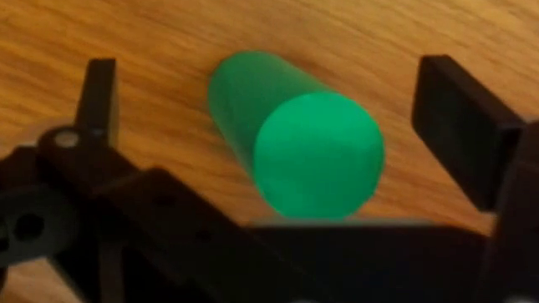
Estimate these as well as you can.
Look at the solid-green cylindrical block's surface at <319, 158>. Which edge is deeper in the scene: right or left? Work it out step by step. Normal (right, down, forward): (0.12, 0.27, -0.95)
Result: The right edge
